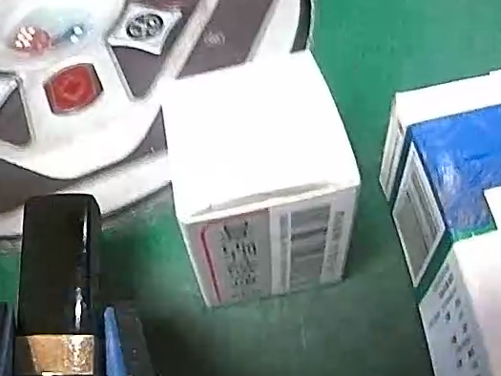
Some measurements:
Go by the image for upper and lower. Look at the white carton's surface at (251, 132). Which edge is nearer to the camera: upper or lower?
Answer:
Lower.
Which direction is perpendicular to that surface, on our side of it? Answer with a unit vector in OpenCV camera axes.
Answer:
[-0.07, -0.53, -0.84]
